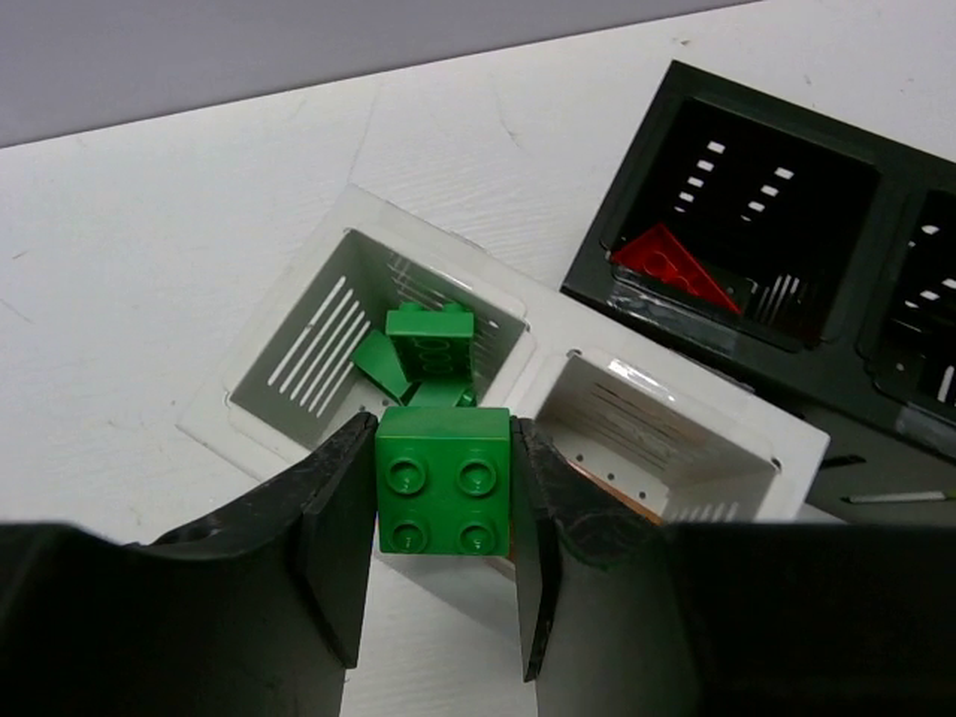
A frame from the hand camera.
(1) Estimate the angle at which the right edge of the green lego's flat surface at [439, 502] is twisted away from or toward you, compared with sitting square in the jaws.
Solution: 0 degrees.
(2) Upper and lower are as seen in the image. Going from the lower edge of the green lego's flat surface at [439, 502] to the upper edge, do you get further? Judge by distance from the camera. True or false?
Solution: False.
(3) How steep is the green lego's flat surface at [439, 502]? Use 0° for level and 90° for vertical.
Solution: 28 degrees.
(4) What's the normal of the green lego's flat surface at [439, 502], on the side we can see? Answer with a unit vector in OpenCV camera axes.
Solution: [0.01, 0.21, -0.98]
